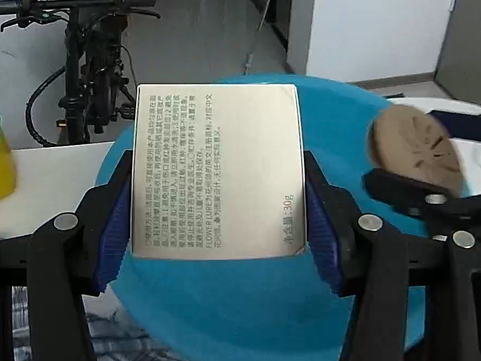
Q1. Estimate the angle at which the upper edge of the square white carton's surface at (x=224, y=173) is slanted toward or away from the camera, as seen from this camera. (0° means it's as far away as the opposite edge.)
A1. Away from the camera by 5 degrees

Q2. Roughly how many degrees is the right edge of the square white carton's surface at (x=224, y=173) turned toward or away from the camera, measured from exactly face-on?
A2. Away from the camera by 3 degrees

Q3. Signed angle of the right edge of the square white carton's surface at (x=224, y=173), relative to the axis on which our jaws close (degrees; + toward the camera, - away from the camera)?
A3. -1

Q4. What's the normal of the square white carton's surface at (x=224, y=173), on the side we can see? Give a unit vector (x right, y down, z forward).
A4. [0.10, -0.06, -0.99]

